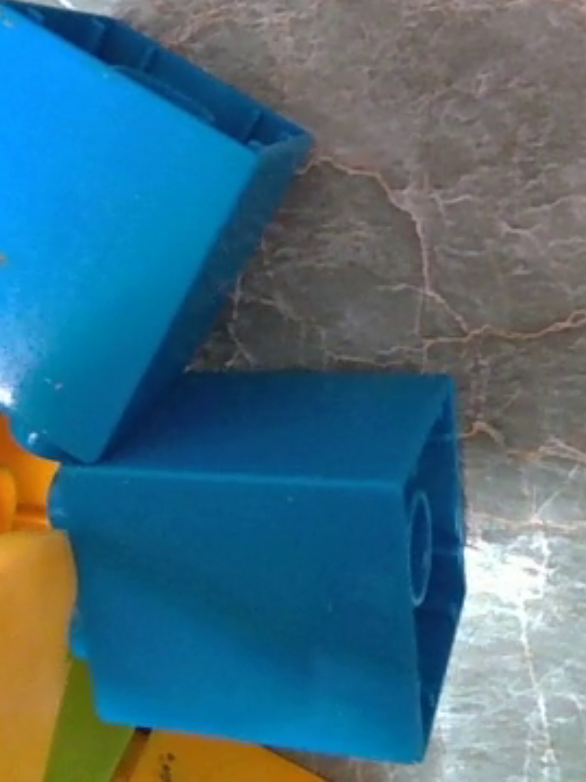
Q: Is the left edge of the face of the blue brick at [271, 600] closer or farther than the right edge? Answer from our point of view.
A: farther
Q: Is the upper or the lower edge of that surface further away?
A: the lower edge
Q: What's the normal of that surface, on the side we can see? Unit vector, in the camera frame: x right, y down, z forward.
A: (-0.26, 0.40, -0.88)
